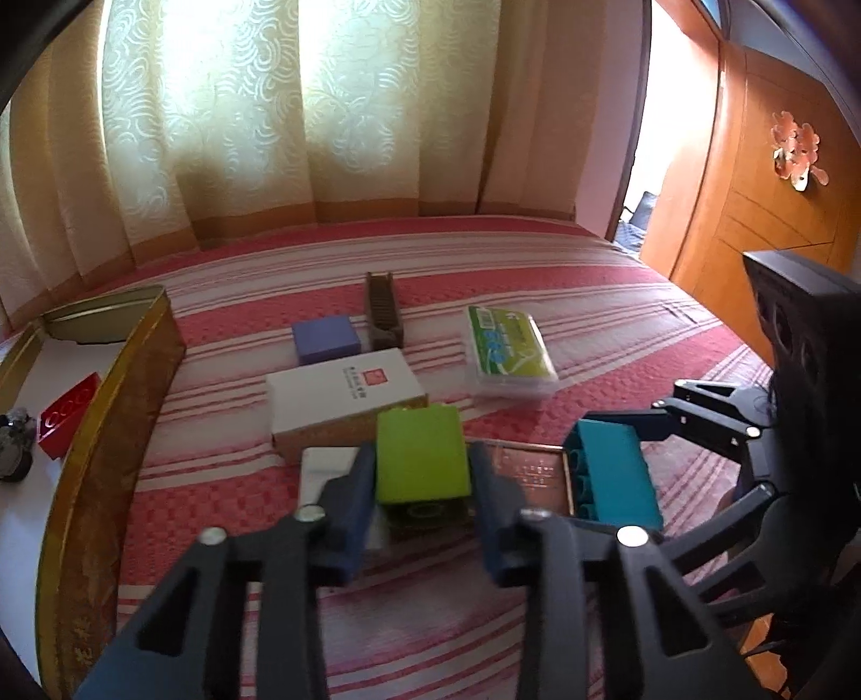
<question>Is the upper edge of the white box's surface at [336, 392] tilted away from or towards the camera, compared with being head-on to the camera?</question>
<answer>away from the camera</answer>
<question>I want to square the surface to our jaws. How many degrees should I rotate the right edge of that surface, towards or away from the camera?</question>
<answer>turn it 5 degrees towards the camera</answer>
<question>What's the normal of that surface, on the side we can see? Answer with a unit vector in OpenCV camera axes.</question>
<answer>x=0.11, y=-0.75, z=-0.65</answer>
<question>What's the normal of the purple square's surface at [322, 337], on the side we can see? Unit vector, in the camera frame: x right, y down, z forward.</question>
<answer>x=0.10, y=-0.77, z=-0.63</answer>
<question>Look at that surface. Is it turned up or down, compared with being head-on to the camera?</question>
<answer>up</answer>
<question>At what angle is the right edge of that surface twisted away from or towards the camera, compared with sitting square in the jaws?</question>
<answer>4 degrees away from the camera</answer>
